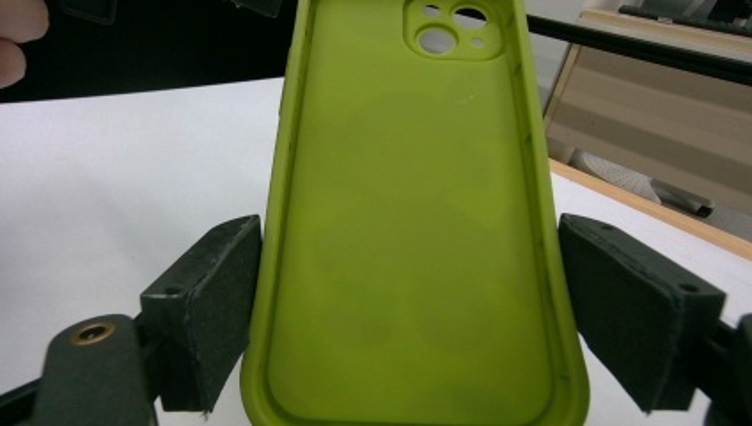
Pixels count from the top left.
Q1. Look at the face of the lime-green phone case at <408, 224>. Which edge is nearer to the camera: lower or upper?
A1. the lower edge

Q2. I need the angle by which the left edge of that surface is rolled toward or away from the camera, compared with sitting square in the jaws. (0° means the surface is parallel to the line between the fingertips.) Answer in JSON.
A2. {"direction": "none", "degrees": 0}

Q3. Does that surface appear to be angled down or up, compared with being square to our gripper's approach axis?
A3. up

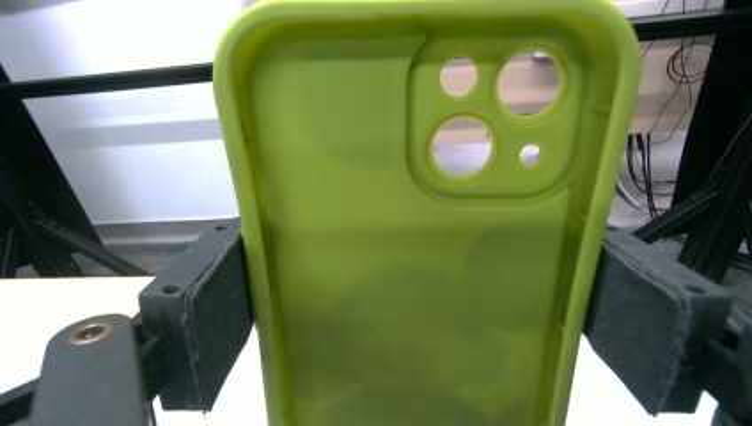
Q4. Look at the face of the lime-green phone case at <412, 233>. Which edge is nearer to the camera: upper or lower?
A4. the upper edge

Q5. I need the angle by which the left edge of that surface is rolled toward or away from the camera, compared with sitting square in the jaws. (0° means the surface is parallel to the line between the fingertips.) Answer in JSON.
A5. {"direction": "none", "degrees": 0}

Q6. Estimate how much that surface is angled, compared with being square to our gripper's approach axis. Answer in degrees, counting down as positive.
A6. 2

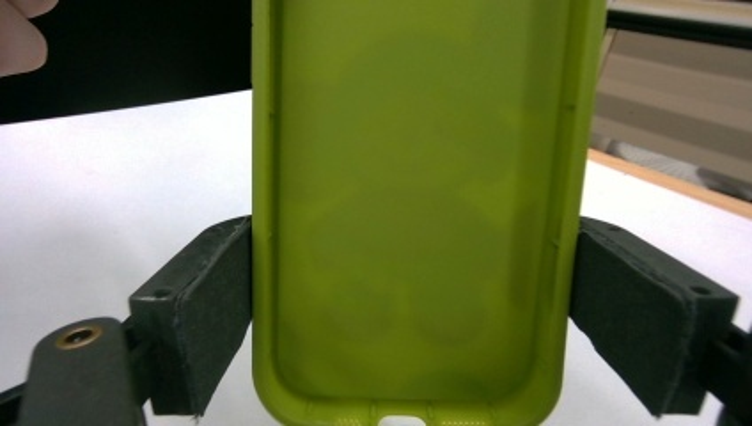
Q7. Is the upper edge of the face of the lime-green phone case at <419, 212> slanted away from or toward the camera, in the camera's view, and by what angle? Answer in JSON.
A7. {"direction": "toward", "degrees": 7}

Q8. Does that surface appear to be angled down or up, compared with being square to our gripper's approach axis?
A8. up

